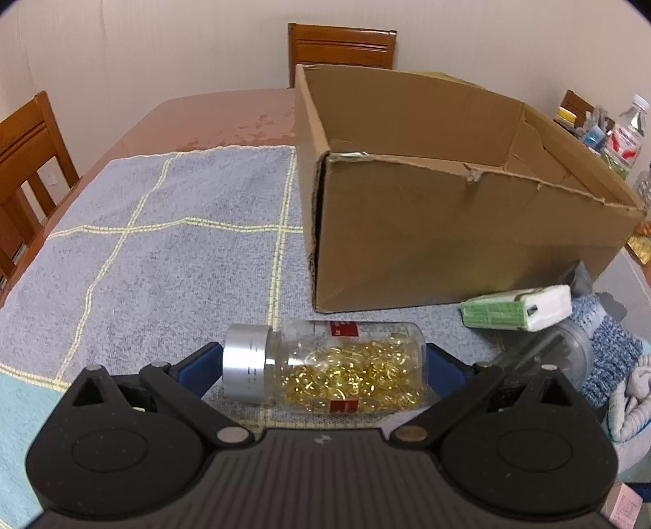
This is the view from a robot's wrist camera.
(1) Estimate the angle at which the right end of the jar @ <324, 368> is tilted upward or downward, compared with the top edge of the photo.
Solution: 1° downward
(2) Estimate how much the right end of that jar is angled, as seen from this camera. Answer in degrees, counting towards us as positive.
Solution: -1
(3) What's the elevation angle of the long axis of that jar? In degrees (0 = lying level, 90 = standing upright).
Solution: 2°
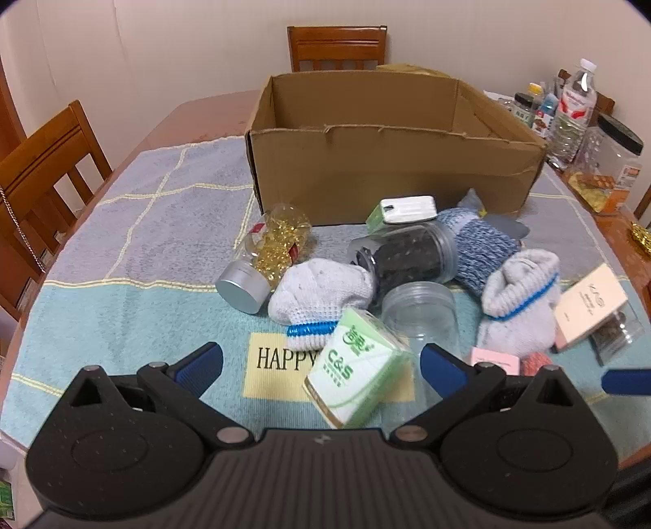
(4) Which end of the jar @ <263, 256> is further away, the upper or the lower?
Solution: The upper end
